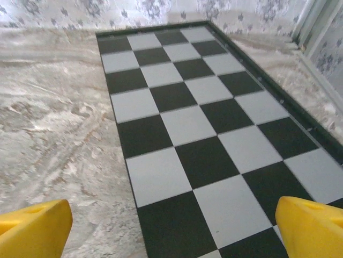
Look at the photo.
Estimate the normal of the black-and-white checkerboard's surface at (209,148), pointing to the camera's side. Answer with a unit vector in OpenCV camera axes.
x=0.04, y=-0.64, z=-0.77
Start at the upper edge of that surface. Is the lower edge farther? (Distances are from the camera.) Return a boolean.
false
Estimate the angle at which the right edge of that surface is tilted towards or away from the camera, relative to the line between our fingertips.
3 degrees away
